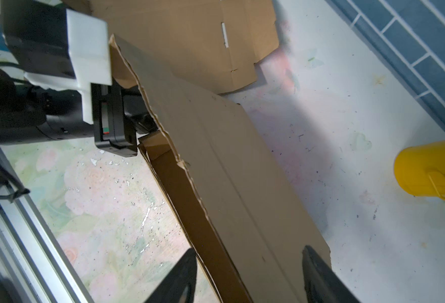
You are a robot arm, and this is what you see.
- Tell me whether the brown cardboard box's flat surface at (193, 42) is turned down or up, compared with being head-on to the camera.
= Up
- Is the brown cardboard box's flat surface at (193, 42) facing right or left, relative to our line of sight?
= Left
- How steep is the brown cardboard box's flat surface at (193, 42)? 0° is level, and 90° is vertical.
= 1°
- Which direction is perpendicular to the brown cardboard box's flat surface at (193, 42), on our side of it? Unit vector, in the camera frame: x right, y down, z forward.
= x=-0.11, y=-0.18, z=-0.98
